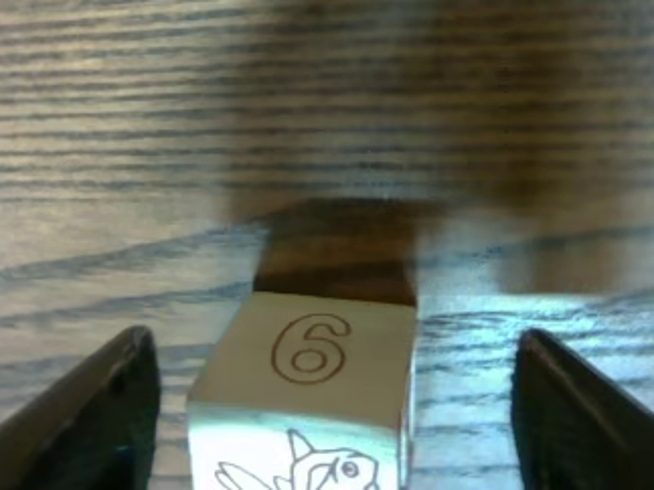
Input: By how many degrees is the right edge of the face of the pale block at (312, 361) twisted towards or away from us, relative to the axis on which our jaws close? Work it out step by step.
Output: Normal (right, down, forward): x=-0.02, y=-0.88, z=-0.48
Line between the fingertips: x=1.00, y=0.01, z=-0.01
Result: towards by 1°
